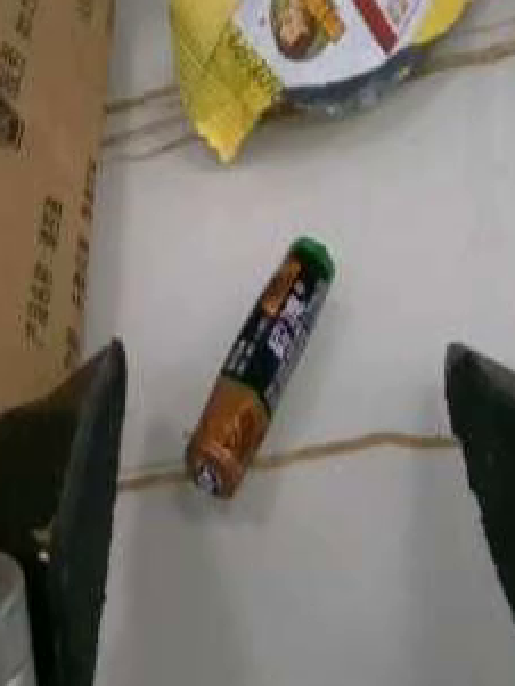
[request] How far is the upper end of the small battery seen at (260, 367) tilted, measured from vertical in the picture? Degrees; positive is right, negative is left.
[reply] 25
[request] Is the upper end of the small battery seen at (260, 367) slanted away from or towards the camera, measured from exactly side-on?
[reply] away
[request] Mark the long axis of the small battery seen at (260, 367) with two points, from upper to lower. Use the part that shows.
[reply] (318, 242) and (203, 490)
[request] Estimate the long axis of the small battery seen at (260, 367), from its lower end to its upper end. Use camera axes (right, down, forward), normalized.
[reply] x=0.45, y=-0.71, z=0.55
